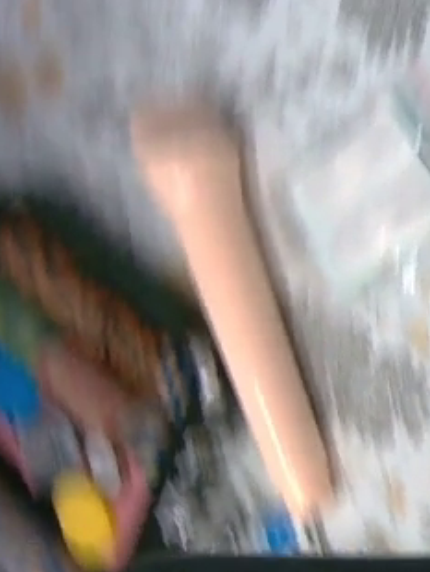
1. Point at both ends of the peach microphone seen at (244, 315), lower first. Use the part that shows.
(311, 513) and (173, 102)
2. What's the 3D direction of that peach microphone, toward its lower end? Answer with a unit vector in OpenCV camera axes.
(0.28, 0.96, -0.04)
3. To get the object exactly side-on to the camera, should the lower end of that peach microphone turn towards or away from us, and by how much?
0 degrees.
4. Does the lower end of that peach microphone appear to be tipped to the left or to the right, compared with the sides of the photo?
Right.
